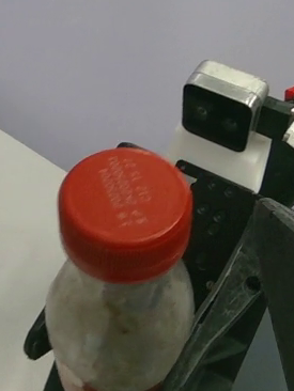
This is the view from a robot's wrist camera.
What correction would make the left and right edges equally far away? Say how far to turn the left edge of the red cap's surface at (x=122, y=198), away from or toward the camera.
turn it 1 deg away from the camera
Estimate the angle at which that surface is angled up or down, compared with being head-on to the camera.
39 deg up
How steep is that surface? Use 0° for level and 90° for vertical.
35 deg
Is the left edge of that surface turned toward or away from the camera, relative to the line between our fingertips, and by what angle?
2 deg toward the camera
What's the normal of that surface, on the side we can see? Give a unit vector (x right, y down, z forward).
[0.05, -0.63, -0.77]
